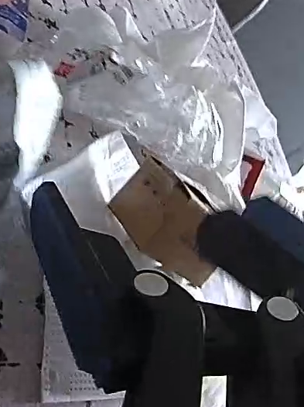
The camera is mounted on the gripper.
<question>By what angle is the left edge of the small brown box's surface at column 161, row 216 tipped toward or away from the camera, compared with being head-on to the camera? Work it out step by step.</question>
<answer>Normal (right, down, forward): (0.32, 0.19, -0.93)
Result: 20° toward</answer>
